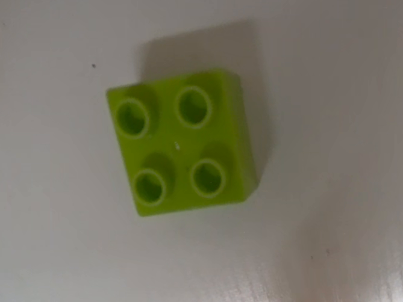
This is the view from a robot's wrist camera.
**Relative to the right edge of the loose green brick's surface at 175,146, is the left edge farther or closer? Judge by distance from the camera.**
farther

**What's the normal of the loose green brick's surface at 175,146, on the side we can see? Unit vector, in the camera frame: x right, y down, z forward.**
[-0.26, 0.04, -0.96]

